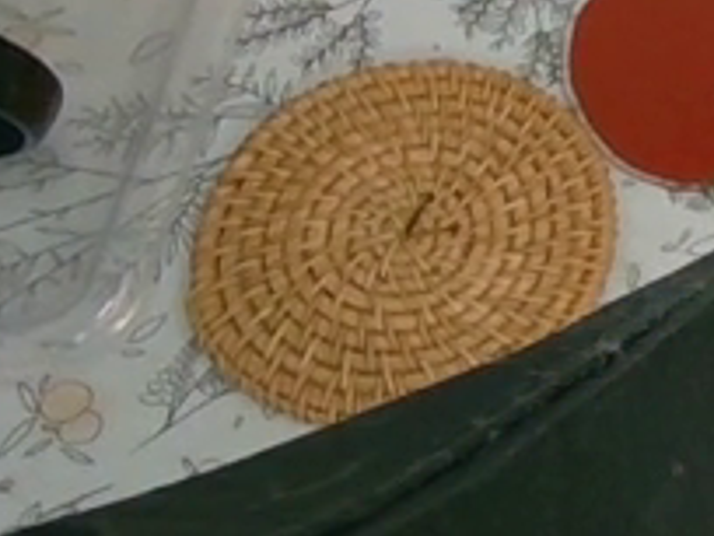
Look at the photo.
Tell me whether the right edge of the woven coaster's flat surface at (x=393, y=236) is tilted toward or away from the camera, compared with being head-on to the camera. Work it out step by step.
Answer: Normal (right, down, forward): (-0.23, -0.30, -0.93)
Result: Toward.
